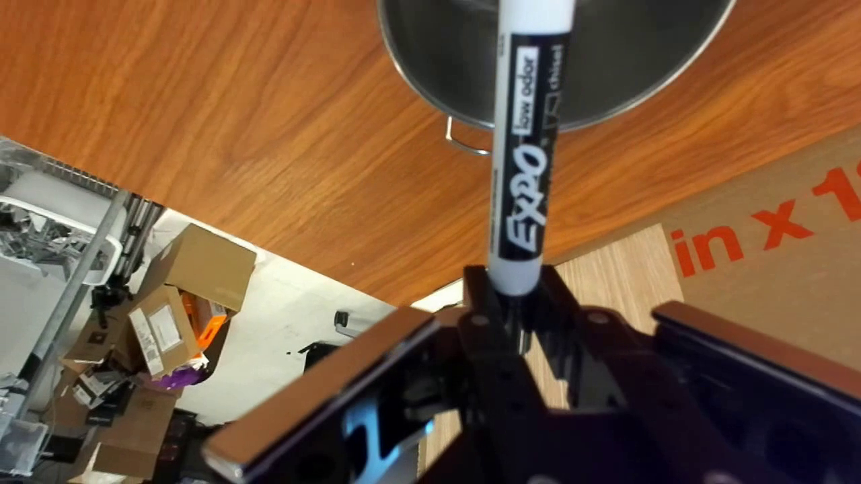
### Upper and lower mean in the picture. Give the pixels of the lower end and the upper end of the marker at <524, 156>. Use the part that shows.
<510, 296> and <539, 0>

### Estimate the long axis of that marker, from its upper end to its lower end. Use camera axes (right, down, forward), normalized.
x=0.02, y=0.83, z=0.55

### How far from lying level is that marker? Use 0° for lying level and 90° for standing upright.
21 degrees.

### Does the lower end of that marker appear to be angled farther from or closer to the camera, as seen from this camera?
Farther.

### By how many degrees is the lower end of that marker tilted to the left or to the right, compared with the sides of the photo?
6 degrees left.

